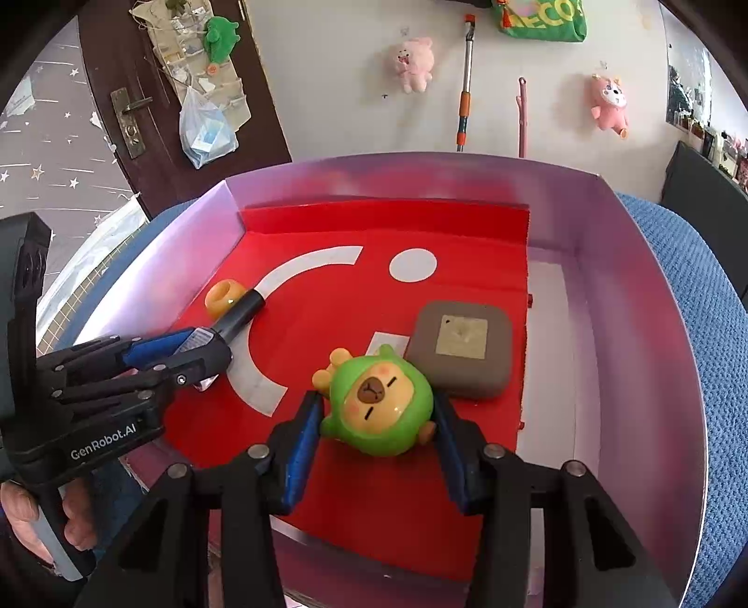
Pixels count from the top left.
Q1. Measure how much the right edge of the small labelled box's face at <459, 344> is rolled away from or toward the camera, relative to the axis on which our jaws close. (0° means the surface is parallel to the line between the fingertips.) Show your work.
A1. Normal (right, down, forward): (-0.19, -0.67, -0.72)
Line between the fingertips: (1.00, 0.00, 0.00)
Result: toward the camera by 11°

